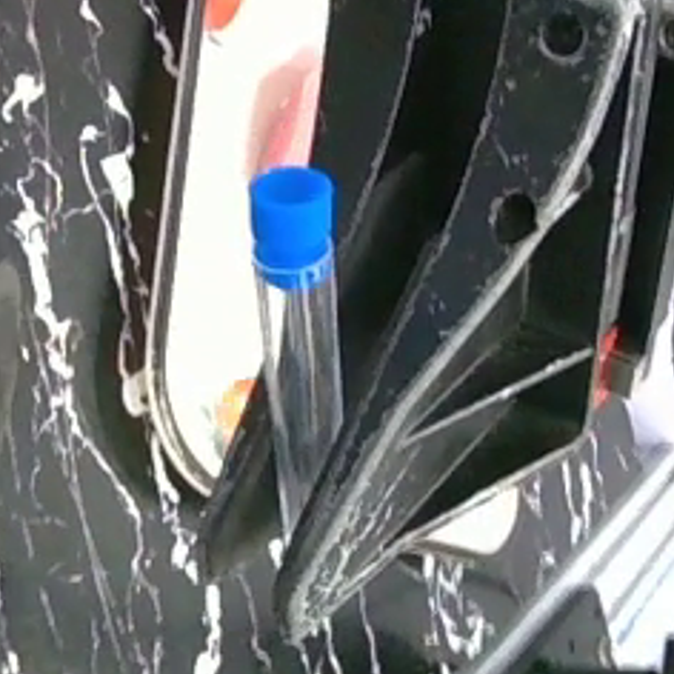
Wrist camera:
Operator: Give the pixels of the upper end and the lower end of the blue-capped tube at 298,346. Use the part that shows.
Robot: 295,167 and 302,534
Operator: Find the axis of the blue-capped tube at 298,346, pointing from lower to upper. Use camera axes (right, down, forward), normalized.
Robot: [0.00, -0.76, -0.65]
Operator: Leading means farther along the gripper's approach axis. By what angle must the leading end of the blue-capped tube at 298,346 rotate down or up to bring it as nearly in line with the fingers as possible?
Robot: Turn it down by 72°
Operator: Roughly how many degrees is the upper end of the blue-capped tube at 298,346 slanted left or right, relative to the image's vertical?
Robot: Left by 1°
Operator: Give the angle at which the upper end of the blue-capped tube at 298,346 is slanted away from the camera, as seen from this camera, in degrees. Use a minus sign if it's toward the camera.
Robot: -42
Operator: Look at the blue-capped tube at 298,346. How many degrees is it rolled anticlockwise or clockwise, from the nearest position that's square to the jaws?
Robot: 0°
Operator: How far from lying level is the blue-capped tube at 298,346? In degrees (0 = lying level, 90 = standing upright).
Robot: 28°
